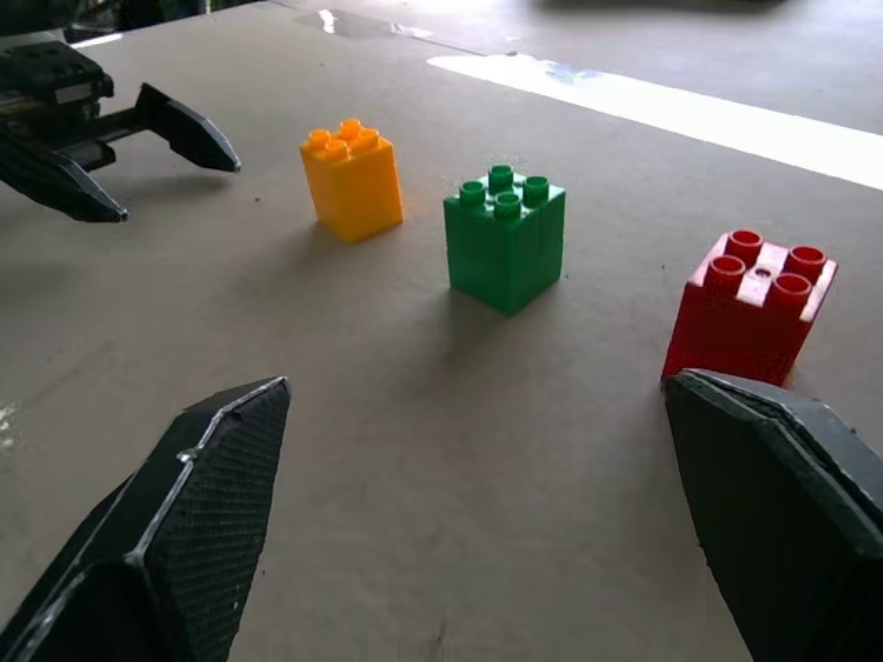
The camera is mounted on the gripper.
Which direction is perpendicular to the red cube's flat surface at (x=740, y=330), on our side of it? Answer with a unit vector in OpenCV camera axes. [-0.62, 0.54, -0.57]
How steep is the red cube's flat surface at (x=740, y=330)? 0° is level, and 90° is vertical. 88°
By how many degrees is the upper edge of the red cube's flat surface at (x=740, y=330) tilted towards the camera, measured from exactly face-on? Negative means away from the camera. 34
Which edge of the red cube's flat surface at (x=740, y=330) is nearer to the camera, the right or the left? the right edge
